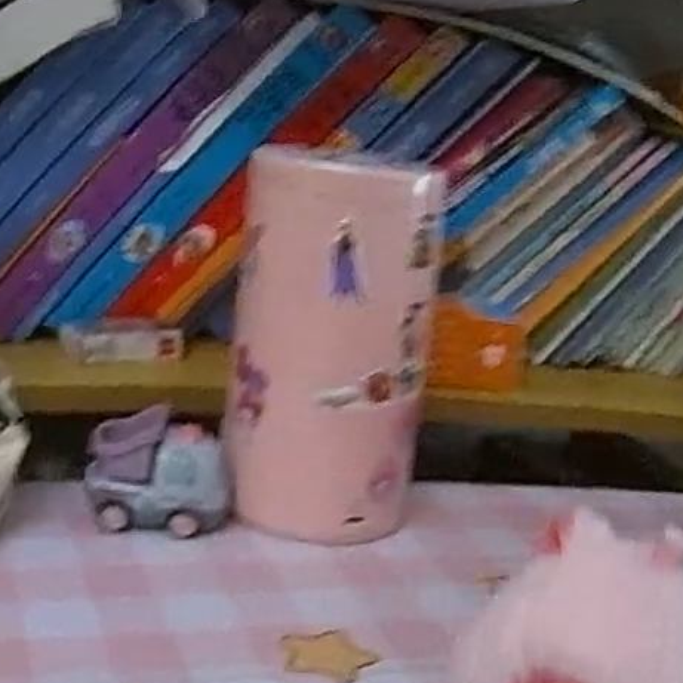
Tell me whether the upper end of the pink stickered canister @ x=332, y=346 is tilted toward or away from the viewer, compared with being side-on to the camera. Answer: Toward.
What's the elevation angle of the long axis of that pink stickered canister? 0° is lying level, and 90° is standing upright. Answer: 88 degrees.
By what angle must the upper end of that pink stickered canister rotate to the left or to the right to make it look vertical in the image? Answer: Turn it left by 5 degrees.
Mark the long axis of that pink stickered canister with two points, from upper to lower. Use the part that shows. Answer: x=348, y=153 and x=311, y=541
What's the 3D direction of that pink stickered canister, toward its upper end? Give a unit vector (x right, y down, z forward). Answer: [0.11, -0.97, -0.23]
